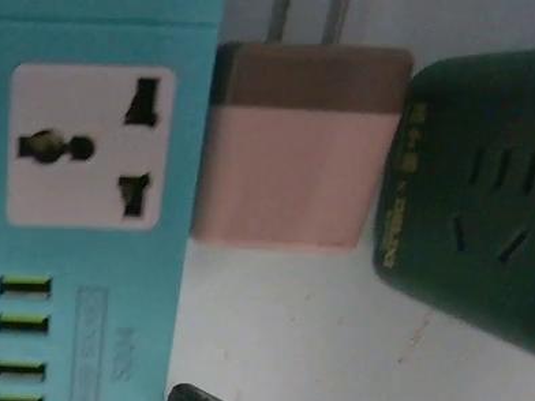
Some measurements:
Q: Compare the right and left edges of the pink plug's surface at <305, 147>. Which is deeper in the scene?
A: right
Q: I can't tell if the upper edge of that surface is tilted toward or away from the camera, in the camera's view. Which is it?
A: toward
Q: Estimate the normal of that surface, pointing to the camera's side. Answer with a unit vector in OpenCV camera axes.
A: (0.37, 0.20, -0.91)
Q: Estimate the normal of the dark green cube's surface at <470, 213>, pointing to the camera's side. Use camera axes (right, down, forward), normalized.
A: (-0.89, 0.03, -0.45)
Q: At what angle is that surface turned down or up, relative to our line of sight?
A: 2 deg down
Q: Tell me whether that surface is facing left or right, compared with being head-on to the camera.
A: left
